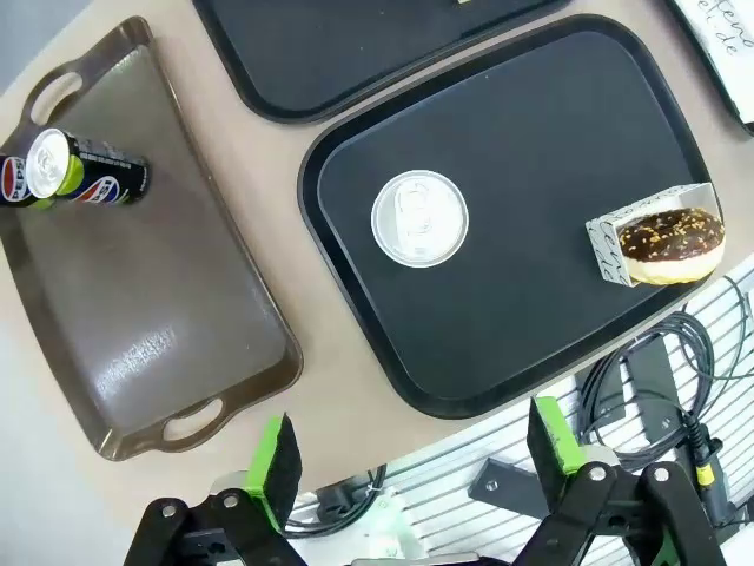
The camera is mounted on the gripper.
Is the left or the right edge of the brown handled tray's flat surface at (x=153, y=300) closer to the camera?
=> right
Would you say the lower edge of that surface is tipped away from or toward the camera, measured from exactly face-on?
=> away
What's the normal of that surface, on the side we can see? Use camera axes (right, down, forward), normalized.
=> x=-0.09, y=0.13, z=-0.99
